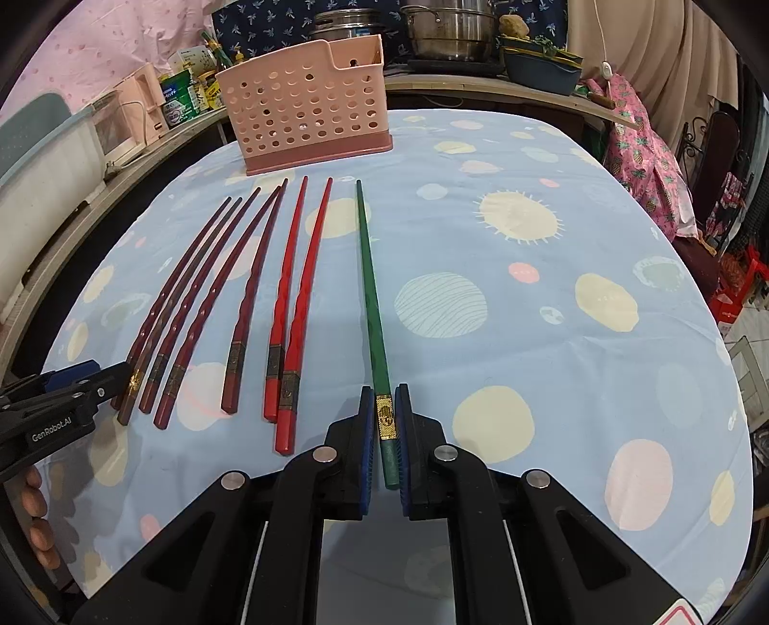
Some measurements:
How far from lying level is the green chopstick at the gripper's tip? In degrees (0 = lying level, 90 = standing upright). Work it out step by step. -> Ends: upper [358, 180]; lower [394, 489]
Axis, lower to upper (right, down, forward): [-0.11, -0.73, 0.67]
Up: [-0.11, -0.62, -0.78]
Result: 3°
